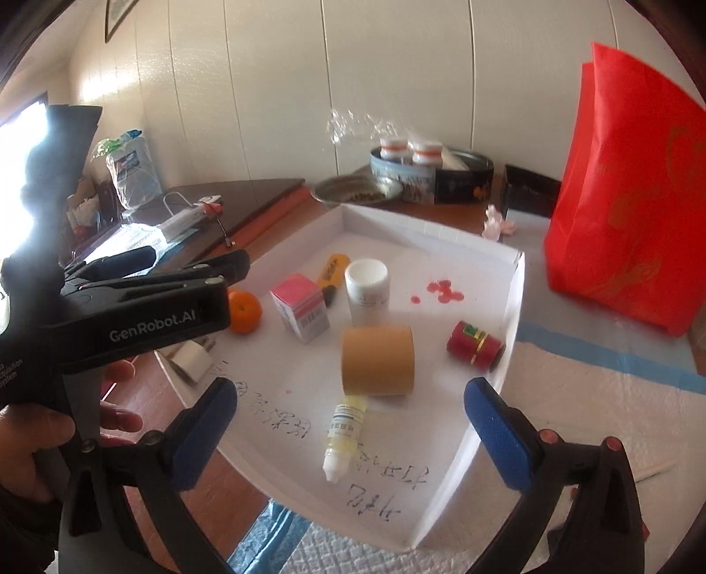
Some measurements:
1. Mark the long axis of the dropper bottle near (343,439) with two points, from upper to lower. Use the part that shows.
(353,395) and (332,483)
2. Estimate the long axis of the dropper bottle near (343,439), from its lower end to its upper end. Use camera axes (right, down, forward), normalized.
[0.21, -0.72, 0.66]
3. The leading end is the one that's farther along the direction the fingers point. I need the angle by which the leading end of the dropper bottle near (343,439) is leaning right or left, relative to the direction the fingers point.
15 degrees right
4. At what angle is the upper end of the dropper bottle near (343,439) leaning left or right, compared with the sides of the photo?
14 degrees right
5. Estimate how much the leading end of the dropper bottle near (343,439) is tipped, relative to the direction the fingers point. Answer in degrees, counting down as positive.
-35
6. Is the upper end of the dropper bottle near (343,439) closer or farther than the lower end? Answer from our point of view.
farther
